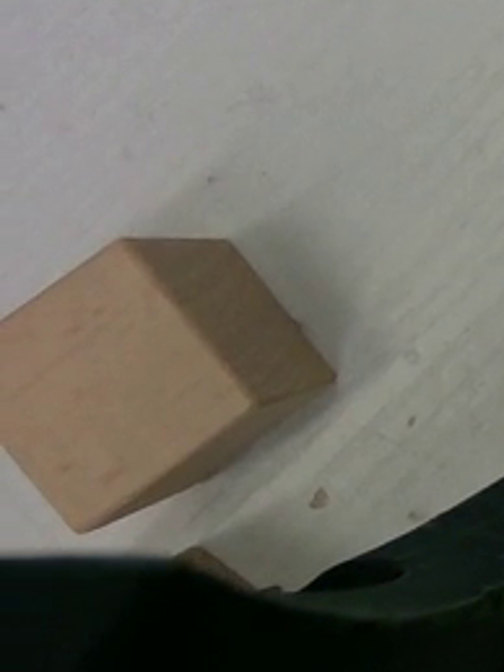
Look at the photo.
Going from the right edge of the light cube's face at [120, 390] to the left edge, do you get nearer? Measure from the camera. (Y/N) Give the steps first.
Normal (right, down, forward): x=-0.44, y=0.06, z=-0.90
Result: N
